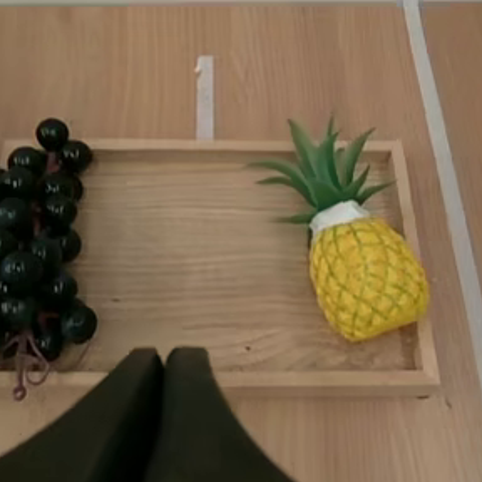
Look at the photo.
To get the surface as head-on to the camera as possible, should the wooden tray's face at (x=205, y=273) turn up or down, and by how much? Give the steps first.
Normal (right, down, forward): [0.01, -0.43, -0.90]
Result: turn it 22 deg down

